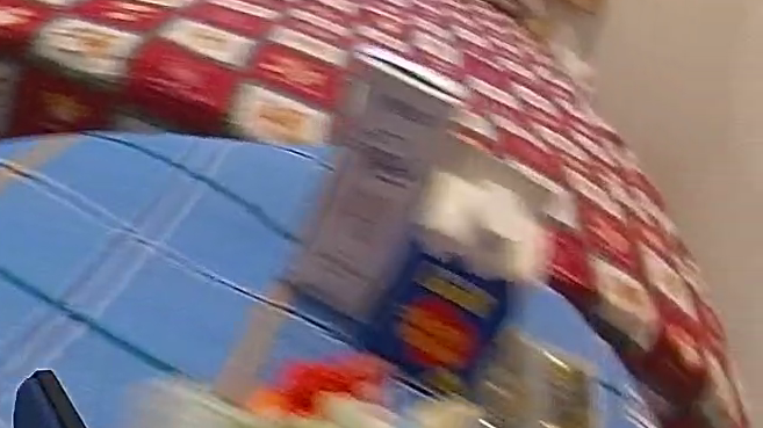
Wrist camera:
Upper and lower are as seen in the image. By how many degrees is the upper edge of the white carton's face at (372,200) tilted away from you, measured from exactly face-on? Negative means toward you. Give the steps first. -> Normal (right, down, forward): (-0.08, 0.37, -0.92)
Result: -21
